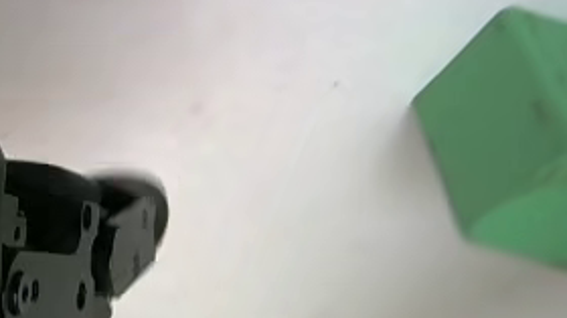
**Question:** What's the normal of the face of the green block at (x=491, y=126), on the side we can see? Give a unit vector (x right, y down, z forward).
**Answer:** [-0.88, -0.19, -0.43]

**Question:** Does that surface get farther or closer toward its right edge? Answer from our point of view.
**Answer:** closer

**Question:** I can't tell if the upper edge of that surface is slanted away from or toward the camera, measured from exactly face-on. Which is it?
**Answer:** away

